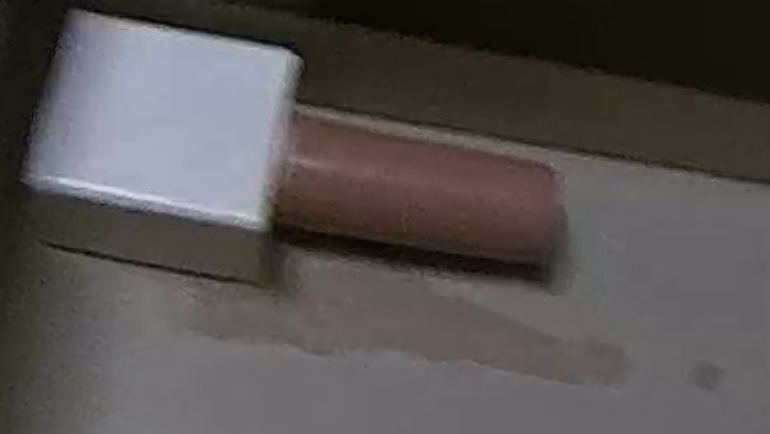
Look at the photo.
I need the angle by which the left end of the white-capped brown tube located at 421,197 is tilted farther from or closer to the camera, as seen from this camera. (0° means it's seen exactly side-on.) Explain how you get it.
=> Ends: left 281,170; right 562,222
Axis, right to left (right, down, forward): x=-0.99, y=-0.16, z=-0.05
Result: closer by 4 degrees
